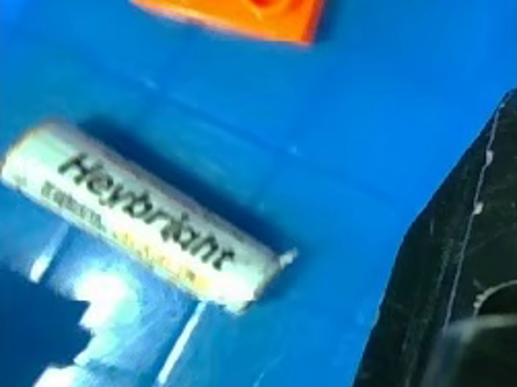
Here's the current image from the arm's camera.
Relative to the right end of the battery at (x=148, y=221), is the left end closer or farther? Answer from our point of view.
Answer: farther
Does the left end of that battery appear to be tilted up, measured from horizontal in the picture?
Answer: yes
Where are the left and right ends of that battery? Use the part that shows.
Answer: (x=16, y=142) and (x=265, y=292)
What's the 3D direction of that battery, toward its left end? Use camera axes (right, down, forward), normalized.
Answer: x=-0.82, y=-0.57, z=0.10
